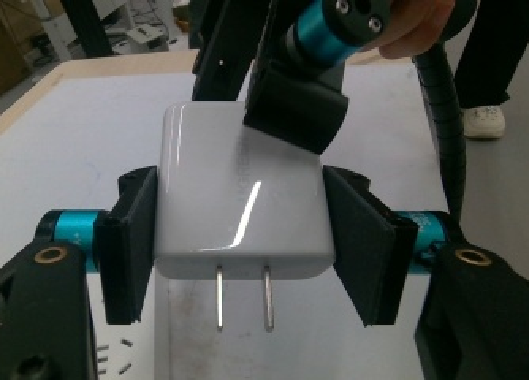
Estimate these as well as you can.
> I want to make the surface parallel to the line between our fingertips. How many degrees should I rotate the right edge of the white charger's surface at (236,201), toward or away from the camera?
0 degrees
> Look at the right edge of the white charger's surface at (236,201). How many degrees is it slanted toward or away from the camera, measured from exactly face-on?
away by 4 degrees
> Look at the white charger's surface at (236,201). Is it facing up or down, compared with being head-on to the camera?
up
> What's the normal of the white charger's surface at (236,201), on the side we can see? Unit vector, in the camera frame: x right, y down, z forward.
[0.14, -0.48, -0.87]
